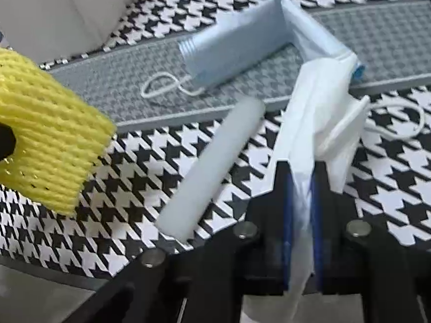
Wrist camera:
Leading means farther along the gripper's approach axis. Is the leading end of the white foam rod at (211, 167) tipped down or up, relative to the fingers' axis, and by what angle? 35 degrees up.
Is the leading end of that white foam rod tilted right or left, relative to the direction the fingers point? Right.
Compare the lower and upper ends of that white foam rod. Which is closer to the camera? The lower end.
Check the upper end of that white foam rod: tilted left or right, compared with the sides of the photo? Right.
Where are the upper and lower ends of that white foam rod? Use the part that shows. (256, 97) and (167, 237)
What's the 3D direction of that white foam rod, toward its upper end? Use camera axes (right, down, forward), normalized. x=0.52, y=-0.80, z=0.29
